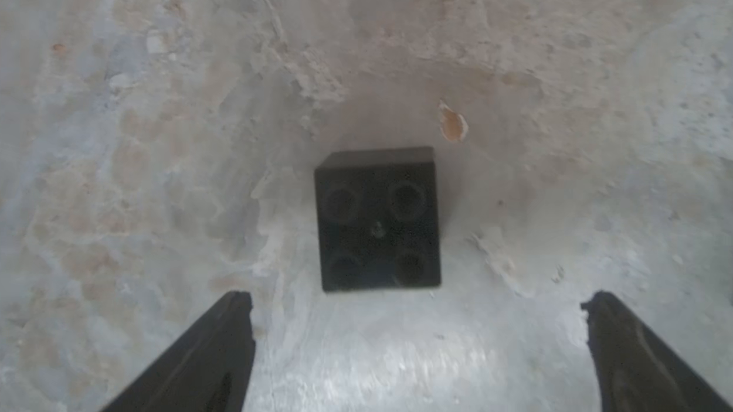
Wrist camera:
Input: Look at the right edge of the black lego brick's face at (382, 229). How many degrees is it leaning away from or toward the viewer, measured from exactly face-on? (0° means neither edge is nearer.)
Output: 5 degrees toward
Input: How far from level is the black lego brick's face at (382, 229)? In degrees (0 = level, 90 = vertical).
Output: 2 degrees
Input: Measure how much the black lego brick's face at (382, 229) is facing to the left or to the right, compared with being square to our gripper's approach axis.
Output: 0 degrees
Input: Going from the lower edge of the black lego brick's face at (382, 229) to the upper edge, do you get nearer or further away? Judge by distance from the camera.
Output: nearer
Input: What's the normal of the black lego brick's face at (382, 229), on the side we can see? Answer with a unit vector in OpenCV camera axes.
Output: (-0.12, 0.34, -0.93)
